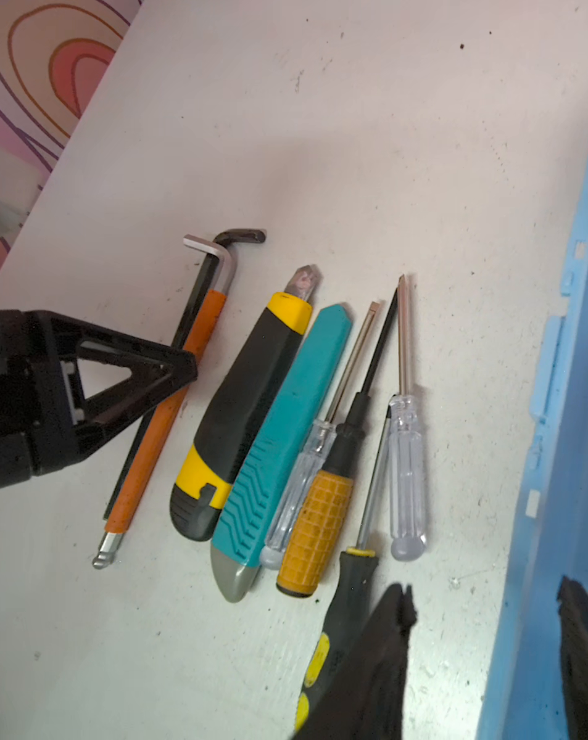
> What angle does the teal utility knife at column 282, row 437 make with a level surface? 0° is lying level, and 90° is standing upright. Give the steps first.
Ends: upper column 340, row 305; lower column 211, row 598
Axis, lower to upper (right, down, forward): x=0.40, y=-0.91, z=0.10
Up: x=-0.65, y=-0.29, z=-0.70
Result: 3 degrees
